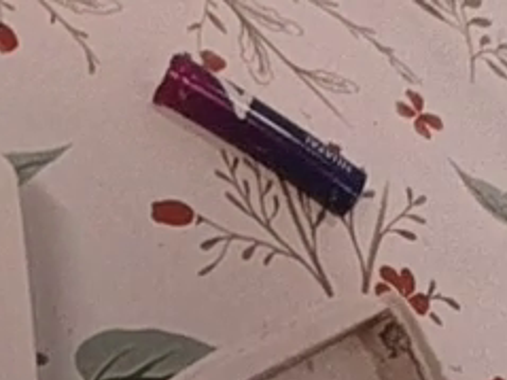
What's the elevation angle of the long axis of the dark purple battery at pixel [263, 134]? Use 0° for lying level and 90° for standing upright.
0 degrees.

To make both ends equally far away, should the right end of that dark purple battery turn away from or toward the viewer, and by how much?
Turn it 4 degrees toward the viewer.

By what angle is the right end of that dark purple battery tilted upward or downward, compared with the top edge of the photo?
33 degrees downward.

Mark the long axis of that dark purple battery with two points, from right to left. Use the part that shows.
[358, 200] and [164, 74]

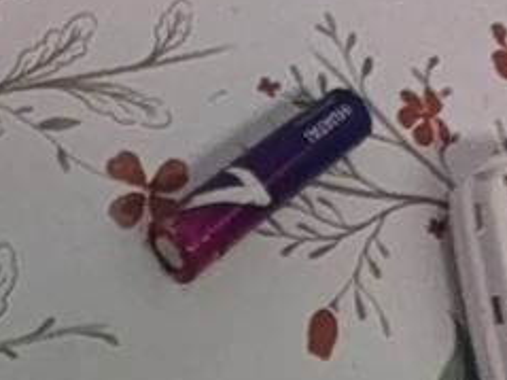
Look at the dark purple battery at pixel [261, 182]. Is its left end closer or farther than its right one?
Closer.

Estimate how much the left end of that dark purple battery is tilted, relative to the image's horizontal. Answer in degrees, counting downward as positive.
40

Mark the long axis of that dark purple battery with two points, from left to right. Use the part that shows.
[162, 266] and [362, 100]

